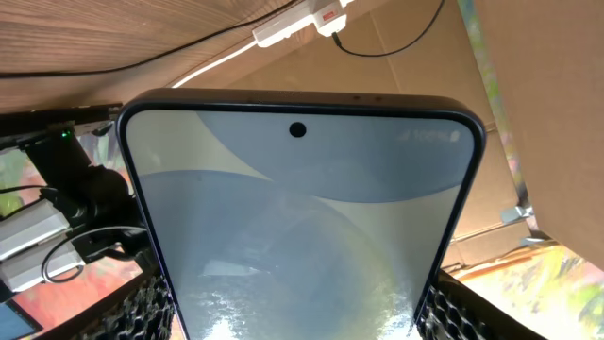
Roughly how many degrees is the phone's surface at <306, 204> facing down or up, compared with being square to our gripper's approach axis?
down by 5 degrees

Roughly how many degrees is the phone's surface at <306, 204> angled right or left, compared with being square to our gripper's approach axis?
left by 2 degrees

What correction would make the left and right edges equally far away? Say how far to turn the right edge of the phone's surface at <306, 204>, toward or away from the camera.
turn it away from the camera by 2 degrees

